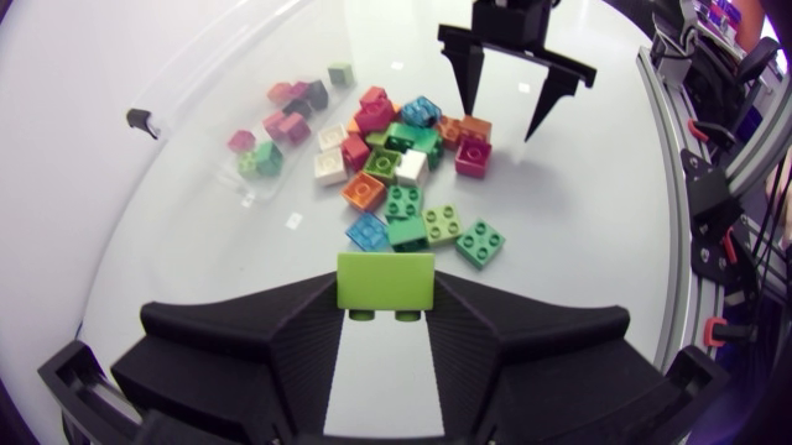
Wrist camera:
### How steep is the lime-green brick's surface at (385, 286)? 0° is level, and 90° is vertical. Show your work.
Normal (right, down, forward): x=0.03, y=-0.01, z=-1.00
Up: x=-0.17, y=-0.42, z=-0.89
Result: 27°

